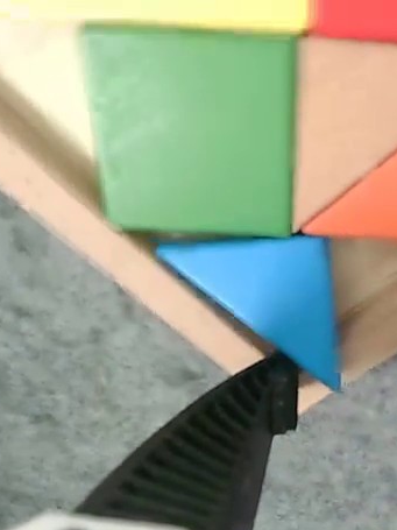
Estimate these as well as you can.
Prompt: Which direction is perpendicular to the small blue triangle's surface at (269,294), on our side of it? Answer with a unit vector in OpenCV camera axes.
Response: (-0.23, 0.34, -0.91)

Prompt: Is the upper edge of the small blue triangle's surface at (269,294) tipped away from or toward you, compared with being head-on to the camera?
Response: toward

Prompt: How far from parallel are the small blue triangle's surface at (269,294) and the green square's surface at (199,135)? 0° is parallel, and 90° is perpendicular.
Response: 9 degrees

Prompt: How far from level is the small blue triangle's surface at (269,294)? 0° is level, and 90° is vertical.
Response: 8 degrees

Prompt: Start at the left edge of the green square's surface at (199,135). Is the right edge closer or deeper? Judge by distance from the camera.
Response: closer

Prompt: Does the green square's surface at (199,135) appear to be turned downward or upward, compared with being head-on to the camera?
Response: down

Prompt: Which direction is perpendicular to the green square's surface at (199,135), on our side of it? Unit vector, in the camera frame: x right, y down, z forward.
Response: (-0.22, 0.48, -0.85)

